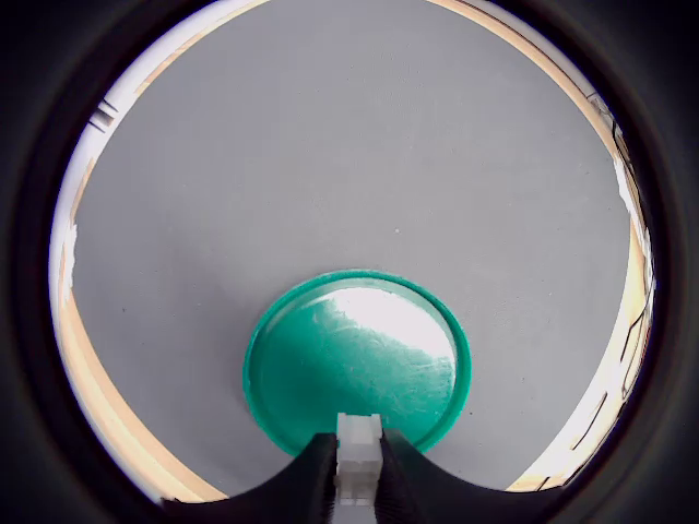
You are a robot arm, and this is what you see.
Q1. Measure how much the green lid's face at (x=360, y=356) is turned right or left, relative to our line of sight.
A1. right by 4 degrees

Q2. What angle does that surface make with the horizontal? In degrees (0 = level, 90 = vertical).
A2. 1 degree

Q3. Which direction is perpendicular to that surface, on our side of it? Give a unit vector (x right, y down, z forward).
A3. (0.02, -0.08, -1.00)

